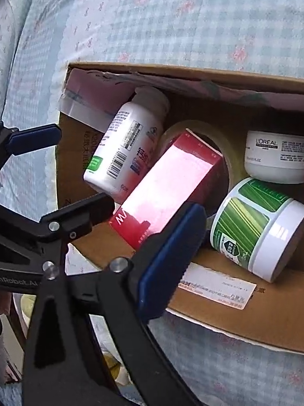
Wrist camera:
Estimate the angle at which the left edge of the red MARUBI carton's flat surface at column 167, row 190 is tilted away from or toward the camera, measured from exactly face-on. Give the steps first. Normal (right, down, forward): [-0.29, -0.20, -0.94]
Result: Away by 14°.
